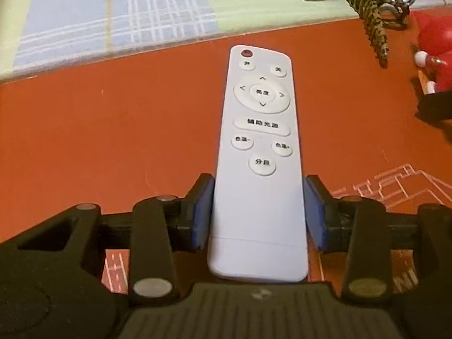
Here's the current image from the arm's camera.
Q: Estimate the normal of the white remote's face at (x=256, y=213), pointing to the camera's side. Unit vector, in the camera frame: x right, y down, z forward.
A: (0.06, -0.58, -0.81)
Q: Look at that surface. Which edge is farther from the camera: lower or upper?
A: Upper.
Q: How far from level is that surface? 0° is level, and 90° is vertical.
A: 6 degrees.
